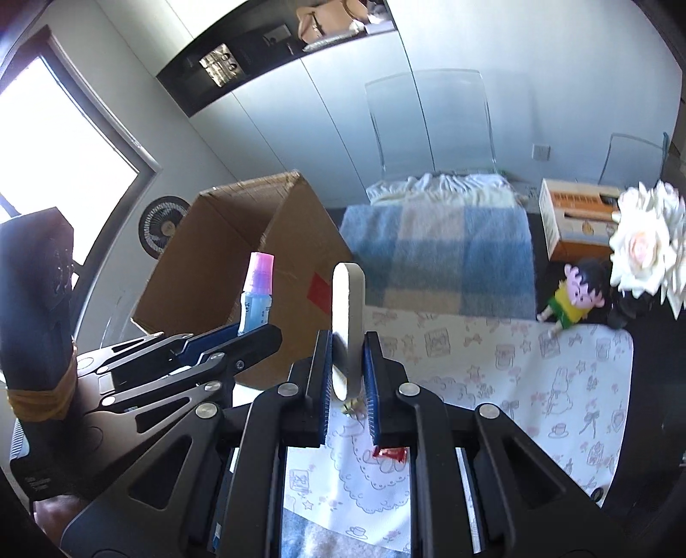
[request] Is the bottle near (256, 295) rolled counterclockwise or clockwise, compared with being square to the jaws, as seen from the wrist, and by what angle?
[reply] clockwise by 7°
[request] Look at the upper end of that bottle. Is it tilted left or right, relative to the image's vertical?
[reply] right
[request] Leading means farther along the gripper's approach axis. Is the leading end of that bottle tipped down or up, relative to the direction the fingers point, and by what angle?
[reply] up by 63°
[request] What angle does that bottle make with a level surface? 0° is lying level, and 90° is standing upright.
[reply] 16°
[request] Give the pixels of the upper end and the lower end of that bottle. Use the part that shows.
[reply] (263, 253) and (251, 337)
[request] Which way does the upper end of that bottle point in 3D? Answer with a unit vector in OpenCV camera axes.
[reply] (0.11, -0.98, 0.18)
